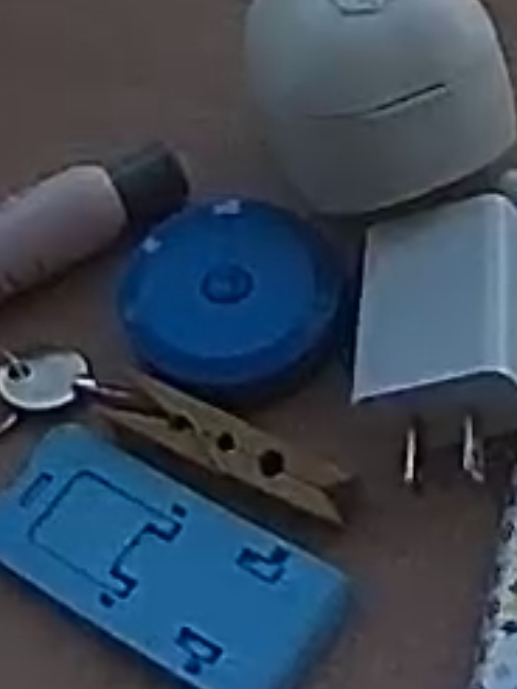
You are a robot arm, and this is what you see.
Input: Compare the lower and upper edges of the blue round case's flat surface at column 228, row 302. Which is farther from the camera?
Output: the upper edge
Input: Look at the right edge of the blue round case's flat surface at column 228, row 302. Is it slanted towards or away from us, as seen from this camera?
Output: towards us
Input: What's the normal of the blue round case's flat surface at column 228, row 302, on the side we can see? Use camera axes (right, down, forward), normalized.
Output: [-0.18, -0.52, -0.84]
